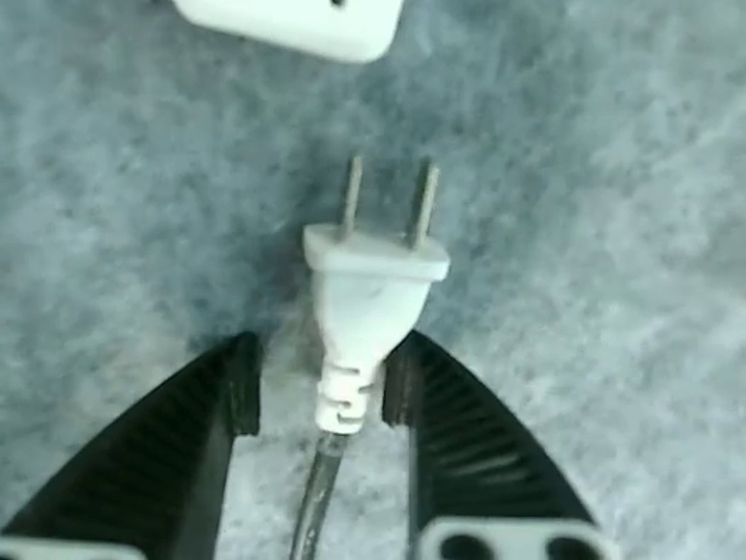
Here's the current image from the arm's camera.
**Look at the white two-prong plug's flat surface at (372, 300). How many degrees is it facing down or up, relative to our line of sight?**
Down by 30 degrees.

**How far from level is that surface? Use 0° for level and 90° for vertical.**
6 degrees.

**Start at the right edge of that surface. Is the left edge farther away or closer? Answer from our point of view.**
Closer.

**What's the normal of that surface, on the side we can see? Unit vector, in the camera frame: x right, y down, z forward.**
x=0.13, y=0.47, z=-0.87

